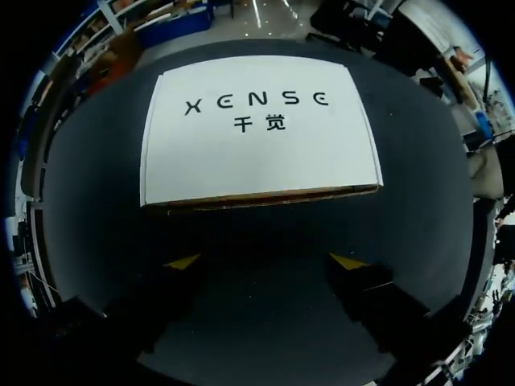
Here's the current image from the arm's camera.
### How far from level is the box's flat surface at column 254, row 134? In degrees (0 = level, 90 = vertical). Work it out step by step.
Normal (right, down, forward): (0.01, -0.11, -0.99)
Up: (0.01, -0.10, -1.00)
Result: 1°.

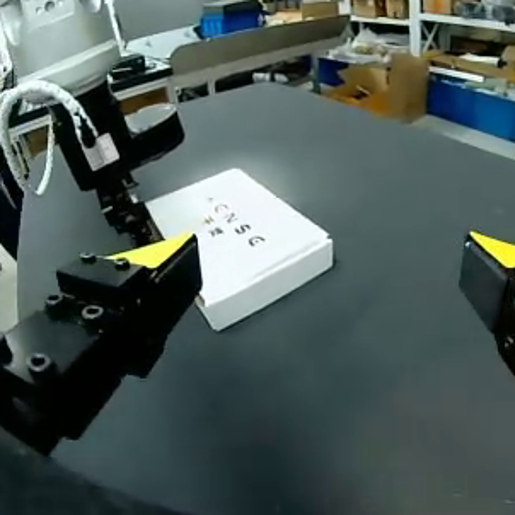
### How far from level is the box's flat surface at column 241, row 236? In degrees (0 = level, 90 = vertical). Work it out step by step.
Normal (right, down, forward): (-0.18, -0.72, -0.67)
Up: (-0.18, -0.73, -0.66)
Result: 1°.

